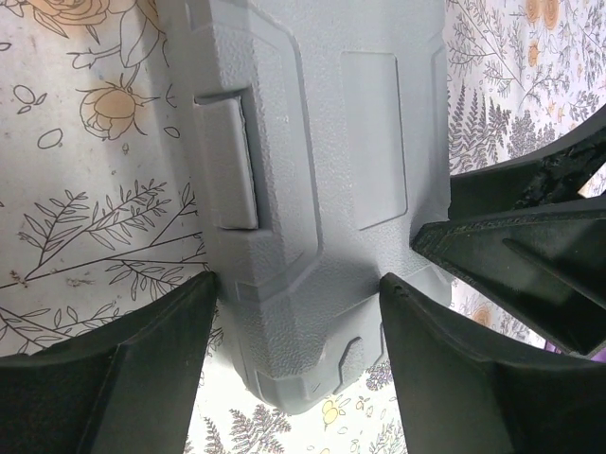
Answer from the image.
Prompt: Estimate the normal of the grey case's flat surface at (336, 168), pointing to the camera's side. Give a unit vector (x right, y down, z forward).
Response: [0.61, 0.12, -0.78]

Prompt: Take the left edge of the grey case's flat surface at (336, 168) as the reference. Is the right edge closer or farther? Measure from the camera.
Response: Farther.

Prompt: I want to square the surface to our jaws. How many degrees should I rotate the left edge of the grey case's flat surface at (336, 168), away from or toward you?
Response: Turn it away from me by 38°.

